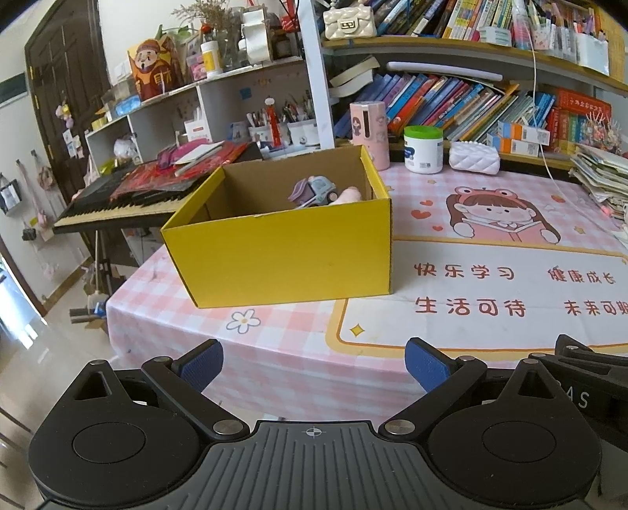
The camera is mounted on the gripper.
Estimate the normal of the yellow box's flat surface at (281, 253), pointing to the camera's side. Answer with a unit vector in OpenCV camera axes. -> (-0.03, 0.58, -0.81)
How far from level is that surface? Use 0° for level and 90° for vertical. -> 89°
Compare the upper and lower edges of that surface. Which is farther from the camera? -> lower
